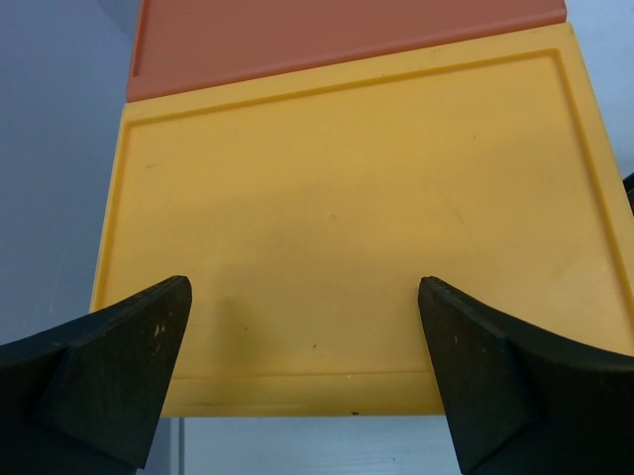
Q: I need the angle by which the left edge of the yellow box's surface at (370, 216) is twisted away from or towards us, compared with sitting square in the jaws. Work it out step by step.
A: Normal (right, down, forward): [-0.23, -0.31, -0.92]
Line between the fingertips: [1.00, -0.01, -0.01]
Result: away from us by 12 degrees
